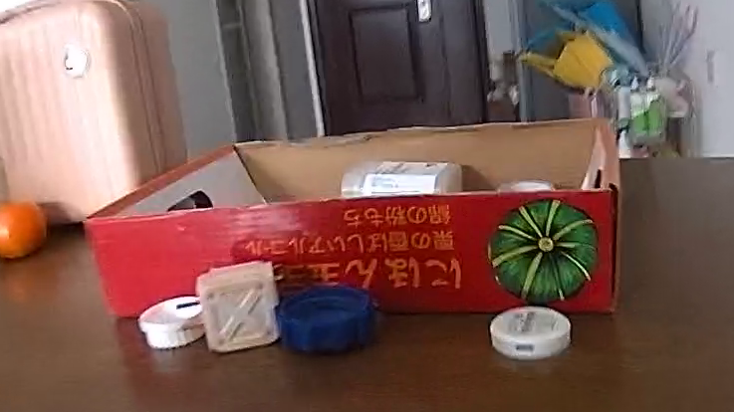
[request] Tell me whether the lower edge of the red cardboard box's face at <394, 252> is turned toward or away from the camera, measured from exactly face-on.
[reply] Away from the camera.
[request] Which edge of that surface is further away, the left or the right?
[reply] The left edge.
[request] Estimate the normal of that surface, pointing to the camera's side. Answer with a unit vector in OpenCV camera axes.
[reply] (-0.26, 0.32, -0.91)
